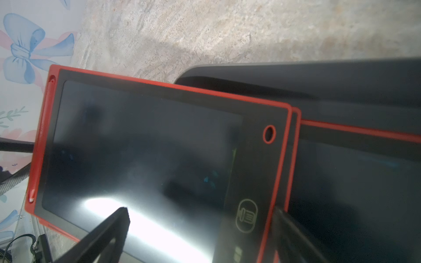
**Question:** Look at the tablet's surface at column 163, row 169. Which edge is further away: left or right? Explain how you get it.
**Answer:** Normal (right, down, forward): (-0.22, -0.08, -0.97)
Result: left

